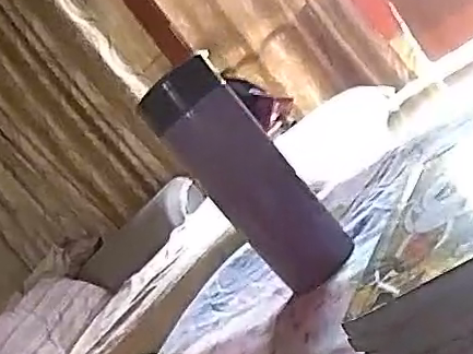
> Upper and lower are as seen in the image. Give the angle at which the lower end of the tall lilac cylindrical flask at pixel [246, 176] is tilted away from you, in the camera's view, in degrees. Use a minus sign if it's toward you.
2
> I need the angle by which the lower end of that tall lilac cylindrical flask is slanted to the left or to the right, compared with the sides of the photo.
To the right by 38°.
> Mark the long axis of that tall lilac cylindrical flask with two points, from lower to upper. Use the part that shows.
[327, 279] and [168, 72]
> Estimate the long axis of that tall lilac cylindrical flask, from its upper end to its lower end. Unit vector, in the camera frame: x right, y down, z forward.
x=0.63, y=0.78, z=0.02
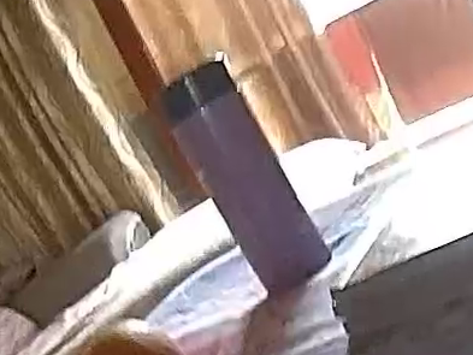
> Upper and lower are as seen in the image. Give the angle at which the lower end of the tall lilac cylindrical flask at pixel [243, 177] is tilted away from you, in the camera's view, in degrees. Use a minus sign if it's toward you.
2
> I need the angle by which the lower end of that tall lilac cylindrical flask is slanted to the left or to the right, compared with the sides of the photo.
To the right by 30°.
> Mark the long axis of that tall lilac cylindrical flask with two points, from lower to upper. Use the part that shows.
[304, 282] and [185, 73]
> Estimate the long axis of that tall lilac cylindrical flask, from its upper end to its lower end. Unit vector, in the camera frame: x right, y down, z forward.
x=0.52, y=0.85, z=0.04
